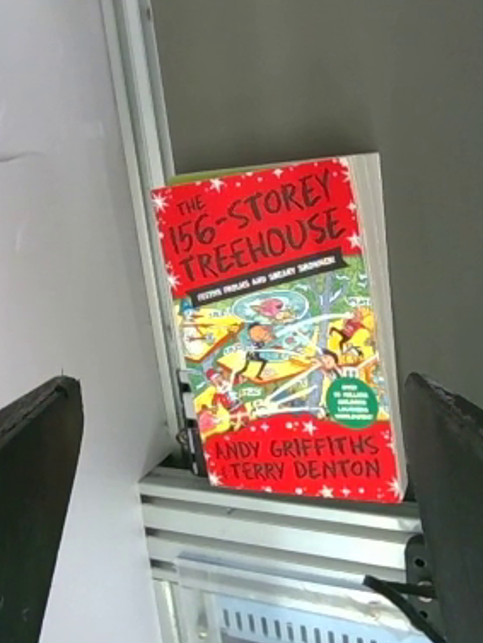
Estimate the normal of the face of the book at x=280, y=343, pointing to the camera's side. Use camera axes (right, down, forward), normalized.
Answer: x=-0.46, y=0.27, z=-0.84
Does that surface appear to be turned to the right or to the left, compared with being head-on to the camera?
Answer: left
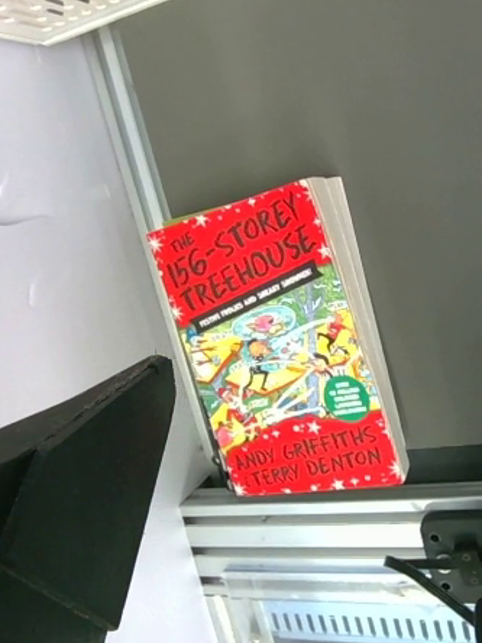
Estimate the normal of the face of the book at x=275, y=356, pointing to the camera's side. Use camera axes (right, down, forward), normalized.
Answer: x=-0.51, y=0.27, z=-0.82
